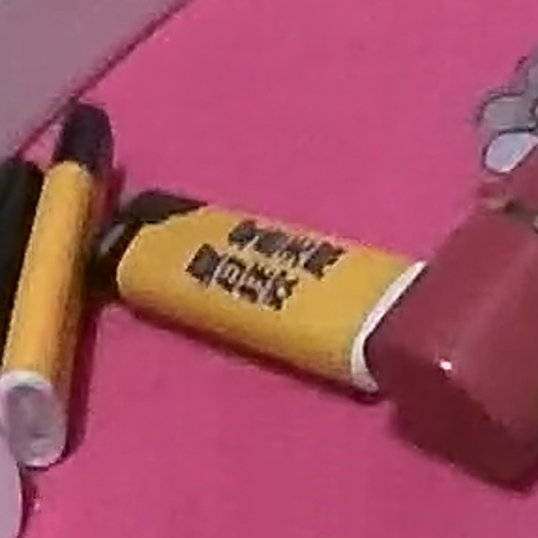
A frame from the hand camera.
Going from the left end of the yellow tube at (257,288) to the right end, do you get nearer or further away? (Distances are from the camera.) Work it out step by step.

Ends: right (401,331); left (114,244)
Axis, left to right (right, down, forward): [0.67, 0.18, -0.72]
Result: nearer

